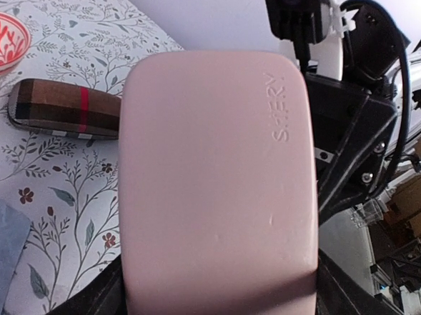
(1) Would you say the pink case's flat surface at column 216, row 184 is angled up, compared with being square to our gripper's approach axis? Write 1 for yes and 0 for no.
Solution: 1
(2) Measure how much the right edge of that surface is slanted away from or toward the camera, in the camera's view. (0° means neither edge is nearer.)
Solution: Away from the camera by 2°.
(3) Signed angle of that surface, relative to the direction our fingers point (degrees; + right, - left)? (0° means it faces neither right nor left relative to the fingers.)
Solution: 6
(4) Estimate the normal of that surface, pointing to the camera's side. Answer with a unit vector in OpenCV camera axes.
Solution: x=0.02, y=-0.13, z=-0.99
